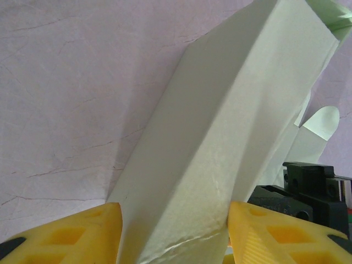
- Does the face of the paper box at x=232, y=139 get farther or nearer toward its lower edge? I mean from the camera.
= Farther
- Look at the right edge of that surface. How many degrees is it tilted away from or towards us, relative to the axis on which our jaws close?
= Away by 18 deg
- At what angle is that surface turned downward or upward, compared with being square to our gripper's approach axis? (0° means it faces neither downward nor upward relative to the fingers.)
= Up by 18 deg
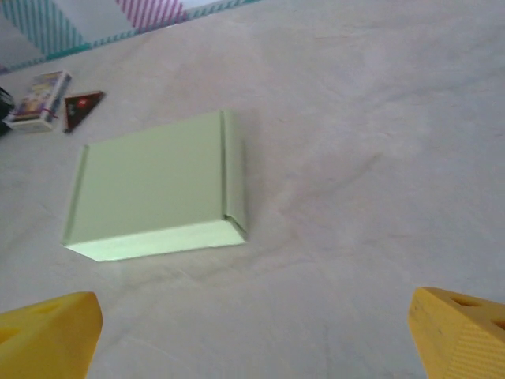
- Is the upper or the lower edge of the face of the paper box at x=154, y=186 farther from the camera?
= Upper
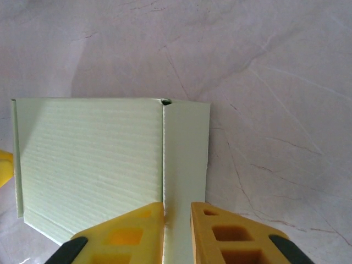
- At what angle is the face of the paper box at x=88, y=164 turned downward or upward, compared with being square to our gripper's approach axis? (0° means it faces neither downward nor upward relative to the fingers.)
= Up by 22 deg
